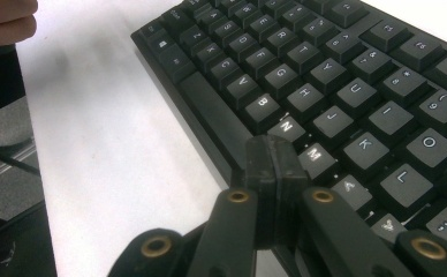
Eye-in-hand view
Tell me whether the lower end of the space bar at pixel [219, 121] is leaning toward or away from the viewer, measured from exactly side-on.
Toward the viewer

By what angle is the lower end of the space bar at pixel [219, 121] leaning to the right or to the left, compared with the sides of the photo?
33° to the right

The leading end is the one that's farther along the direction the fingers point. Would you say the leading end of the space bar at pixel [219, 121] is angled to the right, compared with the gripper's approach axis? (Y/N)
N

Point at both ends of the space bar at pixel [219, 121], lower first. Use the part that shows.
[247, 165] and [189, 76]

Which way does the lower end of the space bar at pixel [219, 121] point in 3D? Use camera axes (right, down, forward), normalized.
(0.44, 0.71, -0.56)

